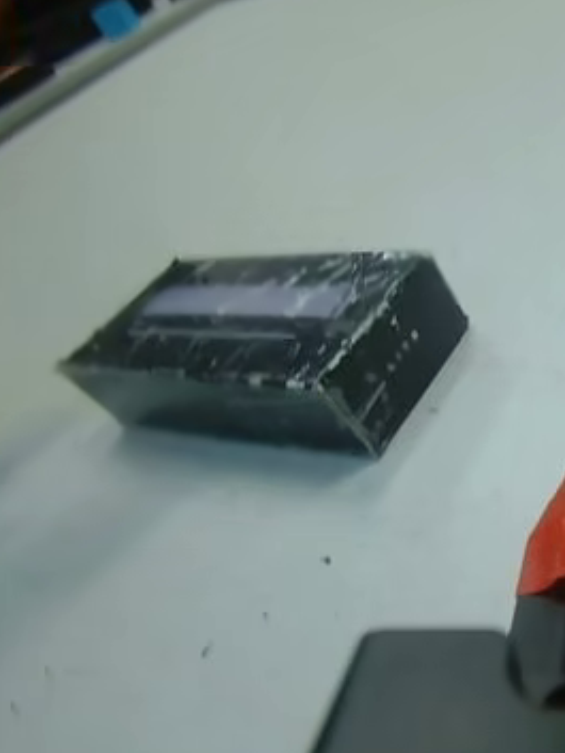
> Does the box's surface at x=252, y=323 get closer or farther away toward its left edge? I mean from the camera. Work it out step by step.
Normal (right, down, forward): [-0.58, -0.68, -0.46]
Result: Farther away.
